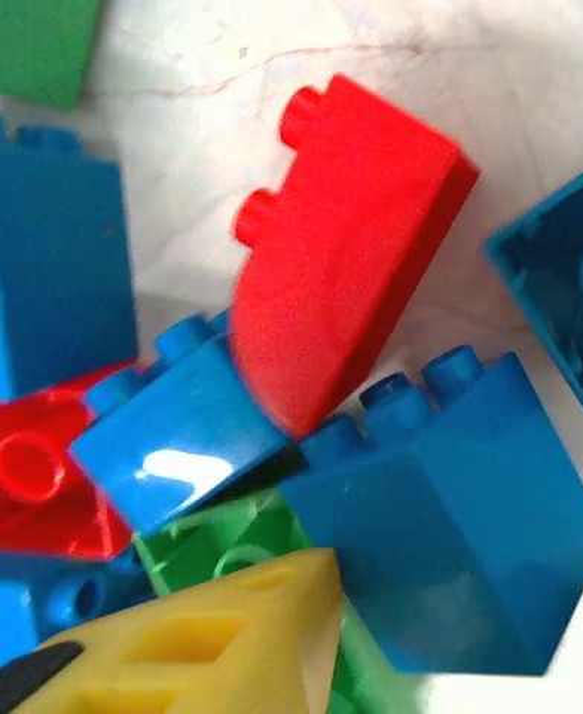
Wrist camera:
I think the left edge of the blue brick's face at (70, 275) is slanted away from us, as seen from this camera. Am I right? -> Nope
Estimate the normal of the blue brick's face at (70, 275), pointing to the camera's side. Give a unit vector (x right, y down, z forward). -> x=0.92, y=0.03, z=-0.39
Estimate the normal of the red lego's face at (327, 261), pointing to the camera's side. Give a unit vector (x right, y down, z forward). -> x=-0.37, y=0.19, z=-0.91
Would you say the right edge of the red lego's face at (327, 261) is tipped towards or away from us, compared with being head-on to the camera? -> Towards us
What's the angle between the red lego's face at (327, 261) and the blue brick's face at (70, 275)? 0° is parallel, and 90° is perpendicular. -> 89 degrees
